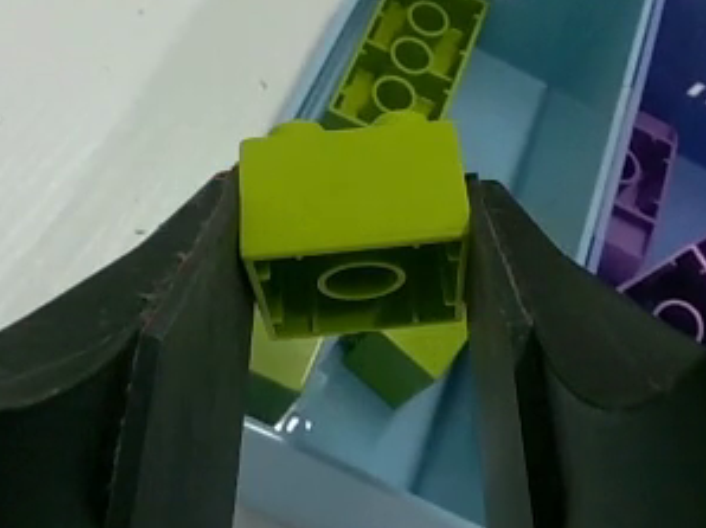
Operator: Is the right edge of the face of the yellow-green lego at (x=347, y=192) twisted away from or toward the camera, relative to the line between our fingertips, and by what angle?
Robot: 1° toward
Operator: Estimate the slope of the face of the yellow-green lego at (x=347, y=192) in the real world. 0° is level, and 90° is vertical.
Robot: 19°
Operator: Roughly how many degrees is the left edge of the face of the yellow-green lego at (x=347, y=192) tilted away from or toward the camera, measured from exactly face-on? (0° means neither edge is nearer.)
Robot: 5° away
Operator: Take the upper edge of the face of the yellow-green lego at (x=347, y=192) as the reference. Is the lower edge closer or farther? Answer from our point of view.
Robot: closer
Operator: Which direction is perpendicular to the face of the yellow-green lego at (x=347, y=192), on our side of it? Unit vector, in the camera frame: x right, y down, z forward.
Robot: (-0.07, -0.44, -0.89)
